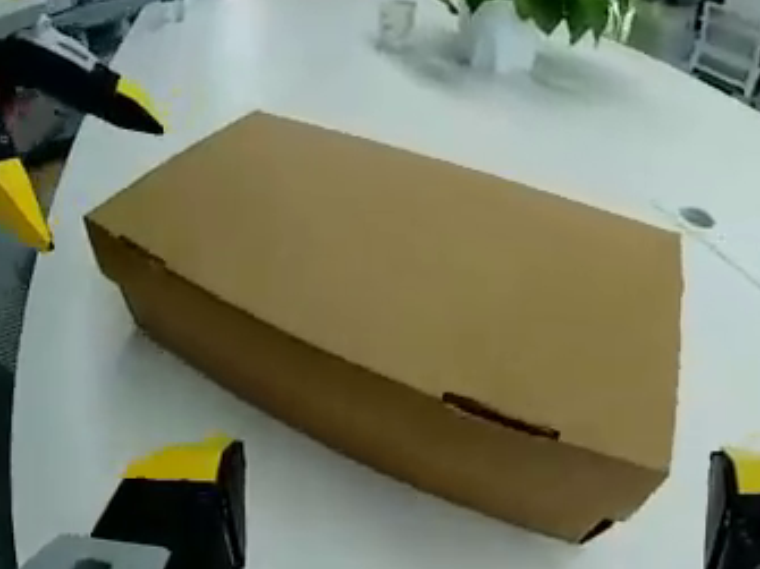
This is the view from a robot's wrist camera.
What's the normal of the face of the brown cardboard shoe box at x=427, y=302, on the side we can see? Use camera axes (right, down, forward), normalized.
x=0.01, y=-0.74, z=-0.68
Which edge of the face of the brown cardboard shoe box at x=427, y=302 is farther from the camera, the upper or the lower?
The upper edge.
